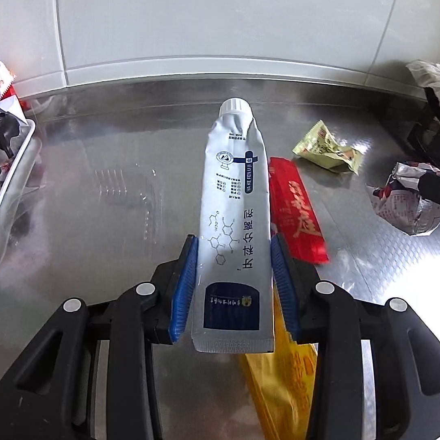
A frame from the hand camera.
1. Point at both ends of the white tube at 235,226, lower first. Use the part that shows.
232,353 and 238,97
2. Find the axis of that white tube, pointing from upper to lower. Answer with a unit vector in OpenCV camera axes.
(-0.05, 0.92, -0.40)
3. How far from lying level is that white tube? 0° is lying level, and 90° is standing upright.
11°
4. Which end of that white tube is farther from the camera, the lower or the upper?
upper
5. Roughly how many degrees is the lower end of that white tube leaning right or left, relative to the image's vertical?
left by 1°
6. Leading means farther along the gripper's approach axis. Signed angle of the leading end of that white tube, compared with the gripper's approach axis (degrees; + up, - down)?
42
